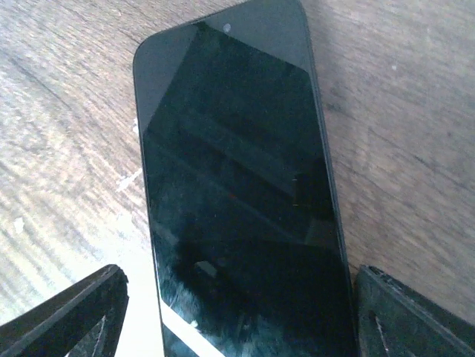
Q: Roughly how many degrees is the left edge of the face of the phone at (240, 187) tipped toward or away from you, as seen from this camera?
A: 17° away from me
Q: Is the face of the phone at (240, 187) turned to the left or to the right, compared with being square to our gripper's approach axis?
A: to the left
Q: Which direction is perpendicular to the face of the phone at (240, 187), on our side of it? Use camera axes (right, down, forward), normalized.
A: (-0.30, -0.04, -0.95)
